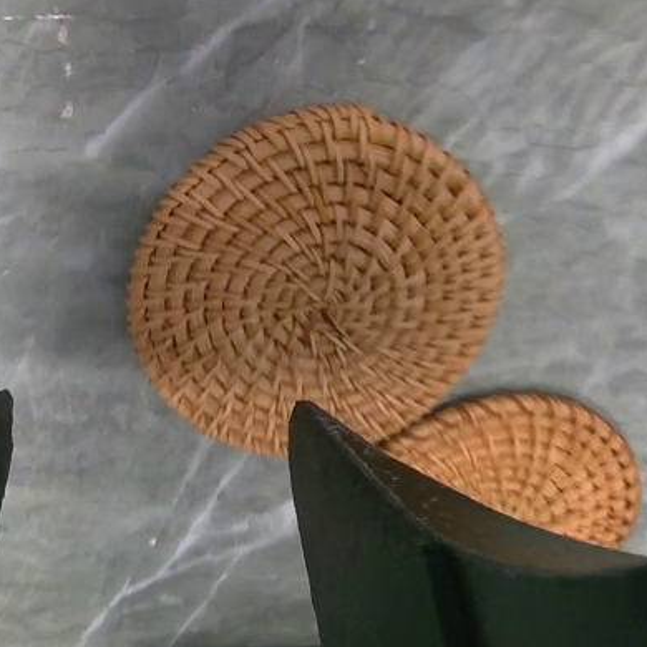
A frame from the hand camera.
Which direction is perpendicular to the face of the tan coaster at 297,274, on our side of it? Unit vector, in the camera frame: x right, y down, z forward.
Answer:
(0.27, 0.46, -0.85)
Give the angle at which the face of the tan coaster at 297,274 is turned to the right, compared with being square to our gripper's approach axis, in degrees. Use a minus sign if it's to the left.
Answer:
5
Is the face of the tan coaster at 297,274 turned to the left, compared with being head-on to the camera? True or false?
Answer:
false
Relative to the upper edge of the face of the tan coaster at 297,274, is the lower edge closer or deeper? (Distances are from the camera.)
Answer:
deeper
